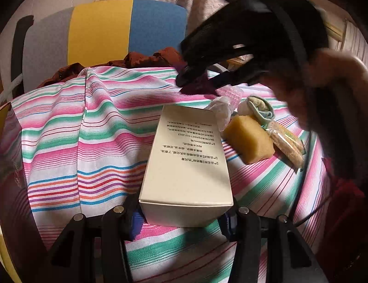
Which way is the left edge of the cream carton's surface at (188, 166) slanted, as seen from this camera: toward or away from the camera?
toward

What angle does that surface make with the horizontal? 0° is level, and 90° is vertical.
4°

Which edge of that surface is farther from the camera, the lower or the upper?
upper

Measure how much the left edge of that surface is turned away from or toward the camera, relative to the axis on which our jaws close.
toward by 7°

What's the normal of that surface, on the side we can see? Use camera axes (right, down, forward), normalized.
x=0.15, y=-0.72, z=-0.68

